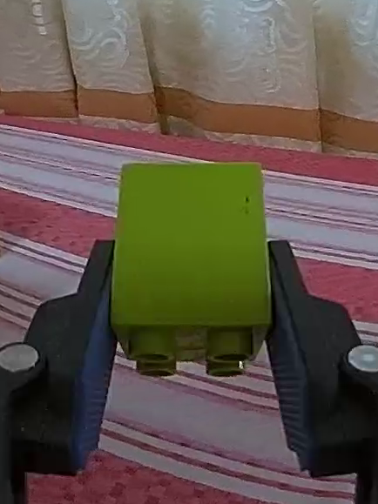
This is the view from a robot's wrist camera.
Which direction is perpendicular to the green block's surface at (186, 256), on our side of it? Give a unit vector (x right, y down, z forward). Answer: [0.00, -0.38, -0.93]
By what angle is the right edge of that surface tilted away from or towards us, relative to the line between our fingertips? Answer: Towards us by 1 degree.
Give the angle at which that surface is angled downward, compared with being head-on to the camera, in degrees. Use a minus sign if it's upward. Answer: -22
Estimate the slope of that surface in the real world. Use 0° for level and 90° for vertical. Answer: 35 degrees.
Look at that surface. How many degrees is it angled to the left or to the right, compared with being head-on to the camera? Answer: 0 degrees.
